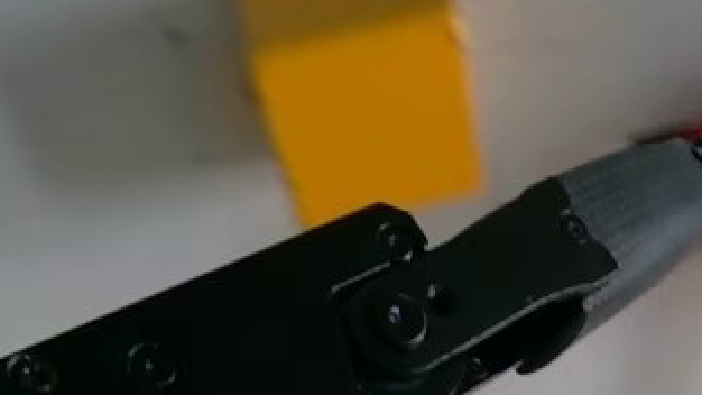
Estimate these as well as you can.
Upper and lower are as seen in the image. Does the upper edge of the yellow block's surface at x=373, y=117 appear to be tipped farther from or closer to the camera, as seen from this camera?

Closer.

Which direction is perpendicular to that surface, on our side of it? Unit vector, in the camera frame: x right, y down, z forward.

(0.12, 0.46, -0.88)

